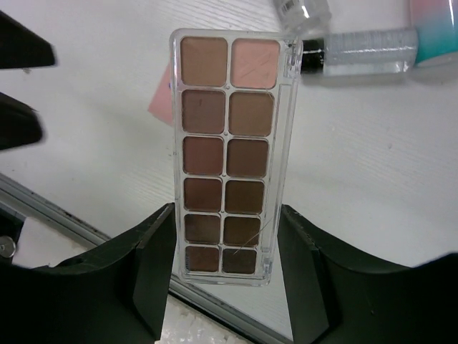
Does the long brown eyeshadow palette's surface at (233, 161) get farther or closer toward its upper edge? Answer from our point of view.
Closer.
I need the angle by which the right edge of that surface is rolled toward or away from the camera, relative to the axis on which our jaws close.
Toward by 2°.
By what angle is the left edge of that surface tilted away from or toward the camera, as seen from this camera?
Away by 2°.
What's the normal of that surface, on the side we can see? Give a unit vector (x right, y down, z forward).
[-0.04, 0.40, -0.92]
